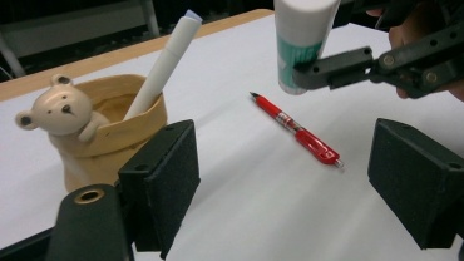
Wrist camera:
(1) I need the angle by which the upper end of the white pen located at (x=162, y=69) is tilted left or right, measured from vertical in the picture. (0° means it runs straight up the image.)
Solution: 31° right.
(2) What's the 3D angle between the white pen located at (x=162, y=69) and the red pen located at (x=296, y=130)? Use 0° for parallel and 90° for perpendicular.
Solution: 86°.
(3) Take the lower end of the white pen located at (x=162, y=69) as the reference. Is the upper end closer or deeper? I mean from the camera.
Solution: Closer.
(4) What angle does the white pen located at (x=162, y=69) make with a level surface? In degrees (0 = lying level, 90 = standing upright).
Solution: 49°.
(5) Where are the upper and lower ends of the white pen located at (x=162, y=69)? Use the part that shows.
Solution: (x=195, y=14) and (x=131, y=123)
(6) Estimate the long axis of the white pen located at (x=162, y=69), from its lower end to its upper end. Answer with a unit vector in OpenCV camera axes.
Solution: (0.56, -0.77, -0.30)
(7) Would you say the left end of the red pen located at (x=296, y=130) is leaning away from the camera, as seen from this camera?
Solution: Yes.
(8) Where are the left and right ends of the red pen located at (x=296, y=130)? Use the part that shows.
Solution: (x=251, y=92) and (x=341, y=168)
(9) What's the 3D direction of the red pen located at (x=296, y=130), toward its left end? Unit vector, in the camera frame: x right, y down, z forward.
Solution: (-0.48, -0.53, 0.70)
